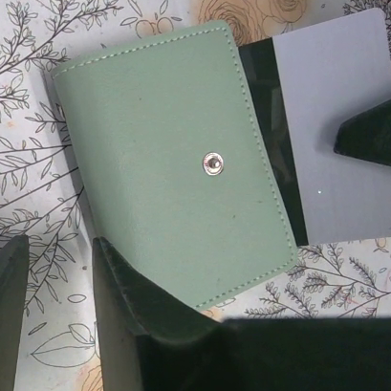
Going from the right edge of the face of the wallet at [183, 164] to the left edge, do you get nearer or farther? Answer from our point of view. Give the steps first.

Normal (right, down, forward): (0.53, -0.01, -0.85)
Result: Nearer

